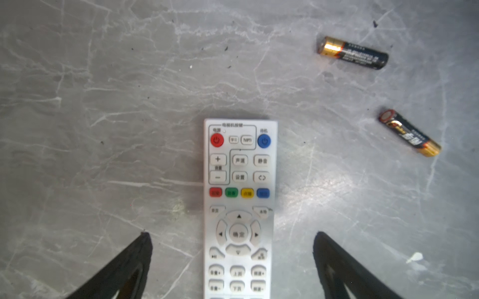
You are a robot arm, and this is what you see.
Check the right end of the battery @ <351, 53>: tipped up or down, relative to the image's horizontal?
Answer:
down
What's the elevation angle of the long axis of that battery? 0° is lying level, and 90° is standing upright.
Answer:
2 deg
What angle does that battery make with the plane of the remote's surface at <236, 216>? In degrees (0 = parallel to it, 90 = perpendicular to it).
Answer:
2 deg
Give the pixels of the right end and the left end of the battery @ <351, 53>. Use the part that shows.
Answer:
<386, 63> and <320, 44>
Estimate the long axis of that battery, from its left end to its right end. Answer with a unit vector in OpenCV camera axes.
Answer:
(0.96, 0.27, 0.02)
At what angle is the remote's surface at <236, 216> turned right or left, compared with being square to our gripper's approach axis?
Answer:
1 deg left
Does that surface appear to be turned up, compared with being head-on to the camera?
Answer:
no
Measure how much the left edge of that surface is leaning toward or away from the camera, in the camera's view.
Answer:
0 deg
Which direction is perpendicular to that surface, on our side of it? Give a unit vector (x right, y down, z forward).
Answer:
(0.03, 0.14, -0.99)
